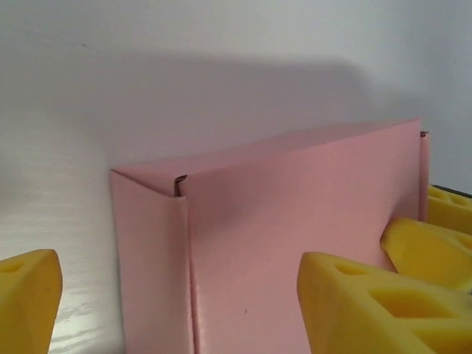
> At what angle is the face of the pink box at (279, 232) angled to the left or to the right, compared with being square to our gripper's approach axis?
38° right
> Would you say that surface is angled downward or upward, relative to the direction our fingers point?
Up
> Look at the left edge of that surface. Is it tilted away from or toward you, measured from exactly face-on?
Toward
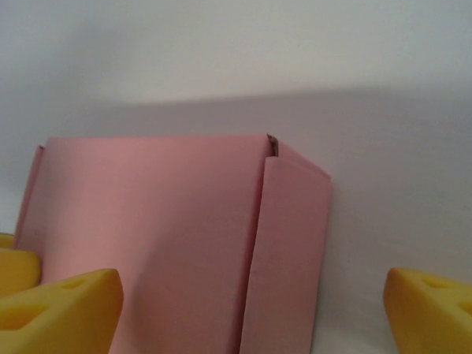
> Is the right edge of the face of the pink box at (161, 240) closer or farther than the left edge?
Closer
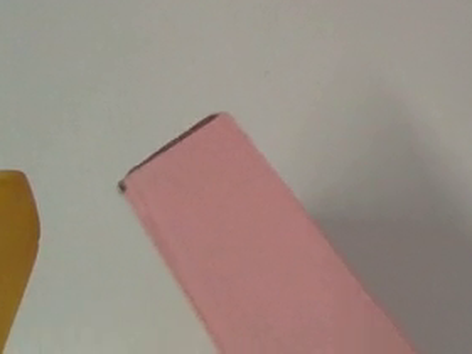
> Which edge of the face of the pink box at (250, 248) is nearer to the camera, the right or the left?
Right
